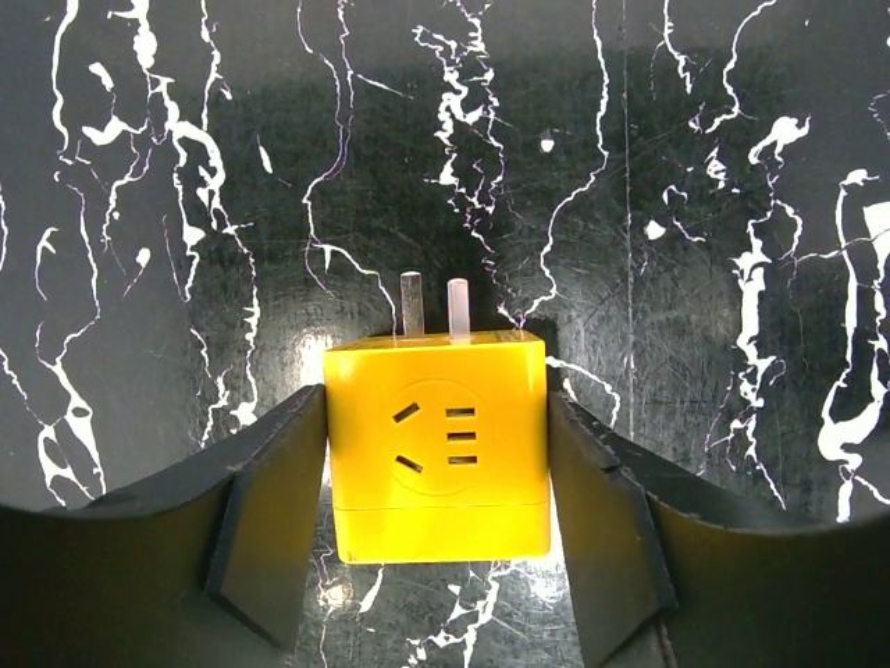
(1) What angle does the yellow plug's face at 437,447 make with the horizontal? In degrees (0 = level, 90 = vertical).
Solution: 1 deg
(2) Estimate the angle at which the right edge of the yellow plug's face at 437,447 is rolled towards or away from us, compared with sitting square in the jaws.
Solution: 4 deg towards
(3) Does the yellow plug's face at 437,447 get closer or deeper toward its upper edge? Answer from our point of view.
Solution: closer
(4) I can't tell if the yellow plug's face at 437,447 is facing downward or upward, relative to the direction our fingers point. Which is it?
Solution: up
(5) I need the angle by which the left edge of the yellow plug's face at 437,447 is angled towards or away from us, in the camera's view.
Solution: 5 deg away
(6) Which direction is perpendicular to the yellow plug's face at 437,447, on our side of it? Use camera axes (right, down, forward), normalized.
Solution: x=-0.07, y=0.08, z=-0.99
